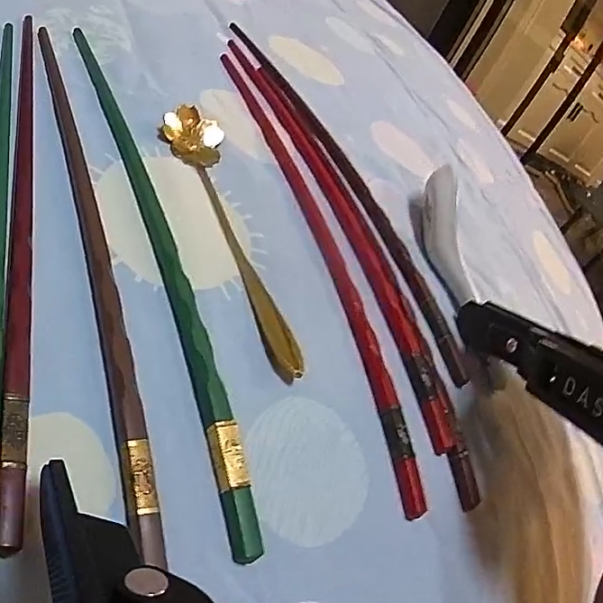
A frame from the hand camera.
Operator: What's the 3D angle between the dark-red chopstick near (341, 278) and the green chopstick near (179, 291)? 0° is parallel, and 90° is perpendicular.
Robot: 3 degrees
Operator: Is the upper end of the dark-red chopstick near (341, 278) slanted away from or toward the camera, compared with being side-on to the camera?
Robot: Away from the camera
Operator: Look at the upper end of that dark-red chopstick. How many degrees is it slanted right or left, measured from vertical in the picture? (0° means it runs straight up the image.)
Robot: Left by 23 degrees
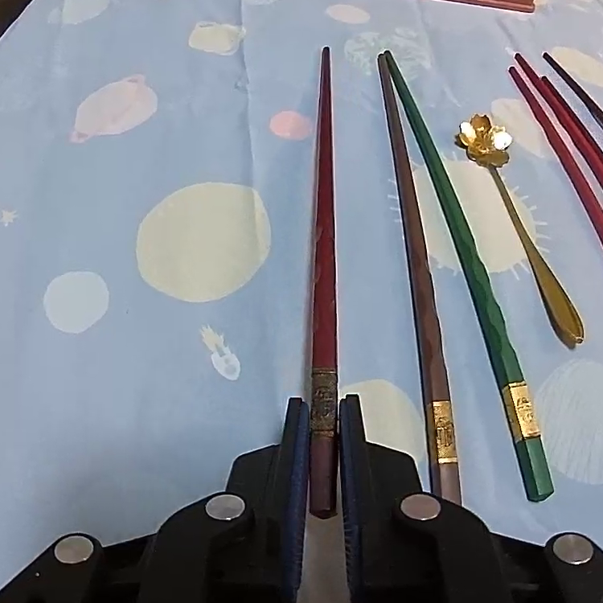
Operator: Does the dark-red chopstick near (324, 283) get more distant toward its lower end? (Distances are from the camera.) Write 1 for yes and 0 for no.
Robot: 0
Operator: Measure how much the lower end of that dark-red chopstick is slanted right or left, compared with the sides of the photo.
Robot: 0 degrees
